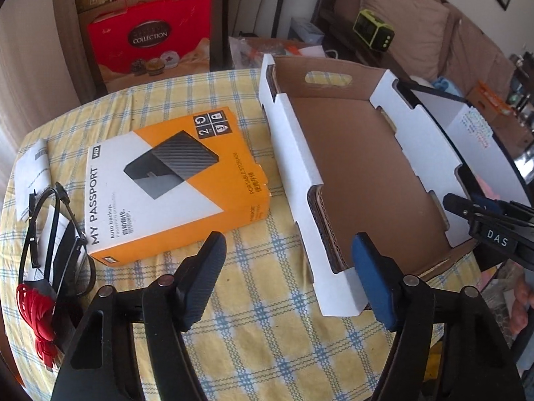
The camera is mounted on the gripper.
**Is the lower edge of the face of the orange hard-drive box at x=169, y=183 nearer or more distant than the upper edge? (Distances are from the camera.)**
Nearer

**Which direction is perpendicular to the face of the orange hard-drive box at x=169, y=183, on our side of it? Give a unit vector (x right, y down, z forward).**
(0.12, -0.46, -0.88)

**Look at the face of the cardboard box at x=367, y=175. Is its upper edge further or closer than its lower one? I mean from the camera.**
Further

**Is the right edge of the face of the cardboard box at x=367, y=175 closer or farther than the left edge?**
Farther

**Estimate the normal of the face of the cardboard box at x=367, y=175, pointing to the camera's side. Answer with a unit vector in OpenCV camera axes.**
(0.12, -0.46, -0.88)

